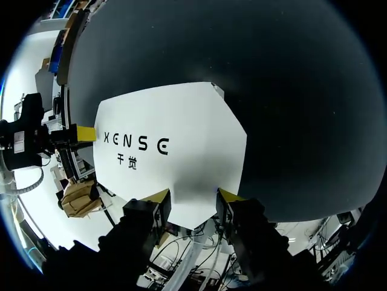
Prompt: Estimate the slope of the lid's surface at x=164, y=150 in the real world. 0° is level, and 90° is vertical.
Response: 13°

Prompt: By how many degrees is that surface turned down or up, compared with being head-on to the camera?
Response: 5° down

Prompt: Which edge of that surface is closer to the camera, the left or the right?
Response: the right edge

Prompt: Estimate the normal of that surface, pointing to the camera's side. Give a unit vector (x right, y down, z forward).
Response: (-0.37, 0.05, -0.93)

